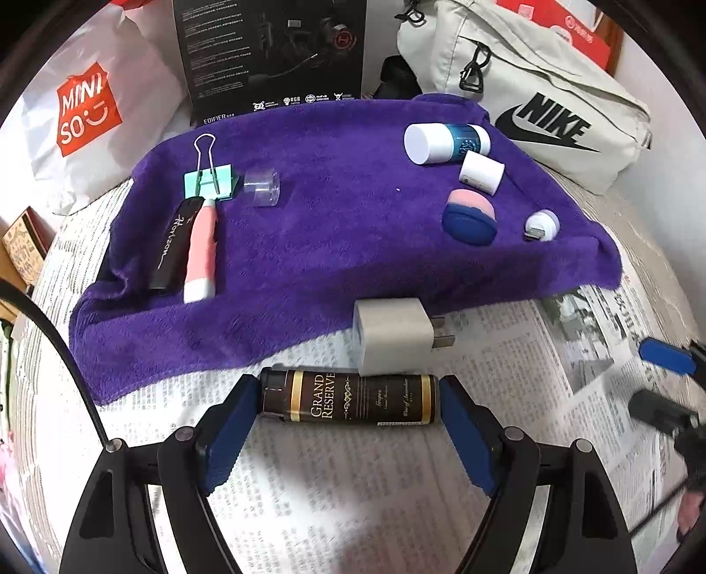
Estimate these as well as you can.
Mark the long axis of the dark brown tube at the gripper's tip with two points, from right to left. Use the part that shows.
column 438, row 399 and column 258, row 392
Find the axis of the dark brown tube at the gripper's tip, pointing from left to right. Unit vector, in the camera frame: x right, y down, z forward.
x=1.00, y=0.04, z=-0.01
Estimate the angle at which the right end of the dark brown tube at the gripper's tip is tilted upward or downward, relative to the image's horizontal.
2 degrees downward.
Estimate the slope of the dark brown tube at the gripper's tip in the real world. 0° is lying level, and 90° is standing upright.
1 degree.
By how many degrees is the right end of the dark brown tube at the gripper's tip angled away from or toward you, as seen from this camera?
0 degrees.
